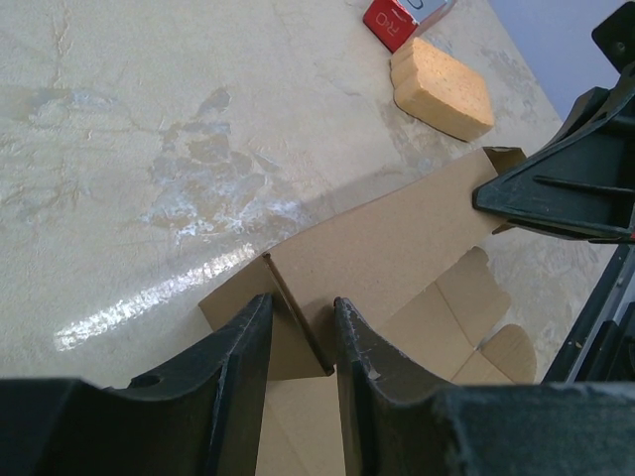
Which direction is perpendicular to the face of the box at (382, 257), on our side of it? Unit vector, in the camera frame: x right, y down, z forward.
(0.48, -0.35, -0.80)

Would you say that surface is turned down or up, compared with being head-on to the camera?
Up.

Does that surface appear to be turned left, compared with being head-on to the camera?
No.

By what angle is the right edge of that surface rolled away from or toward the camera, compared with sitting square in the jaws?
29° away.

